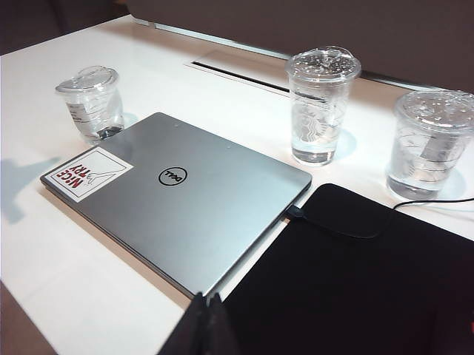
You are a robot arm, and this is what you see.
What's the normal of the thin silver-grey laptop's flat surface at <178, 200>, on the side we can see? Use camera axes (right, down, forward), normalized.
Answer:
(-0.06, -0.75, -0.66)
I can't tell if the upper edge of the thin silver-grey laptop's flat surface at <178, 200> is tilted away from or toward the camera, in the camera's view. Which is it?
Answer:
away
